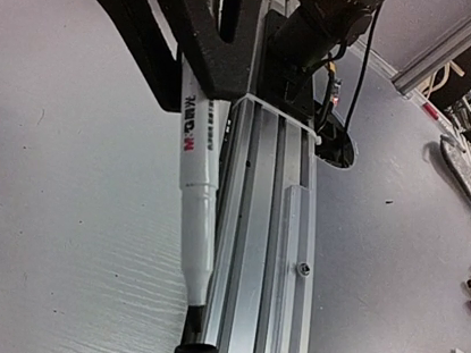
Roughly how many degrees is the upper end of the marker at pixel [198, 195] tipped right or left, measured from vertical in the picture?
0 degrees

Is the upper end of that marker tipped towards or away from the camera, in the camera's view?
away

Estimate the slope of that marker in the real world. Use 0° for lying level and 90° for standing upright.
20 degrees

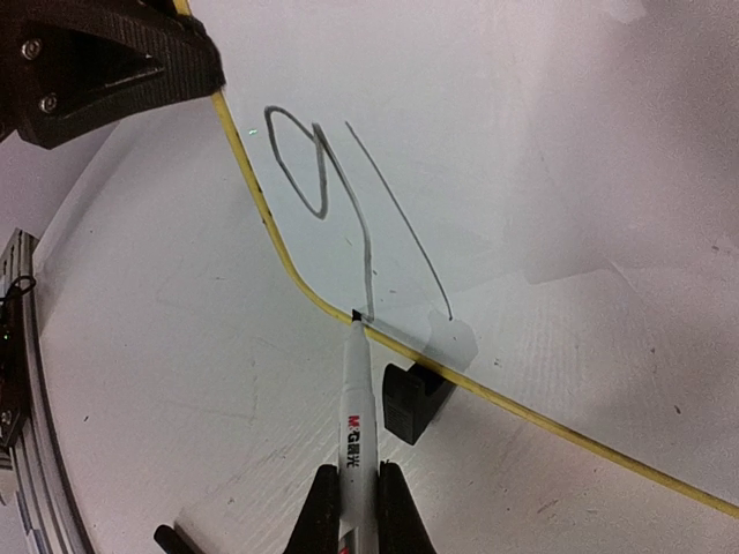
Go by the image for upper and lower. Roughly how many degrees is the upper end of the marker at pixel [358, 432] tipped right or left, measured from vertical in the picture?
0 degrees

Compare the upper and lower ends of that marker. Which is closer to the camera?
lower

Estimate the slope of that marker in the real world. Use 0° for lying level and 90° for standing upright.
28 degrees

